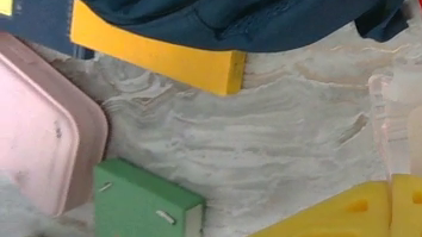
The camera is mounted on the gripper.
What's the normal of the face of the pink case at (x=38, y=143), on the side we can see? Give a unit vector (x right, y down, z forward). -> (-0.70, 0.23, -0.68)
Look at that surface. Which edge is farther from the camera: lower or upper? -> the lower edge
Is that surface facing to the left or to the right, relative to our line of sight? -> to the left
